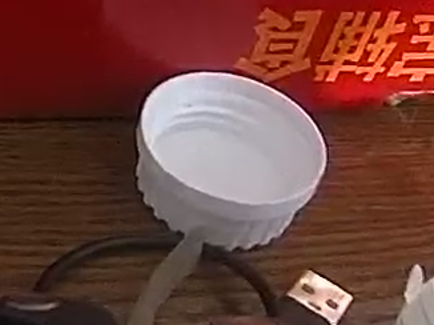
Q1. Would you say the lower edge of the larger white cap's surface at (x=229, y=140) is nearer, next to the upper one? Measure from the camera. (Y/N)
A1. Y

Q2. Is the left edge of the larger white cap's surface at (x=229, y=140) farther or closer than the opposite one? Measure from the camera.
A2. closer

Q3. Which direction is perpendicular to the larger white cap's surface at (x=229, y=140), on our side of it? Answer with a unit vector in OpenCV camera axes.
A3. (0.28, -0.60, -0.75)

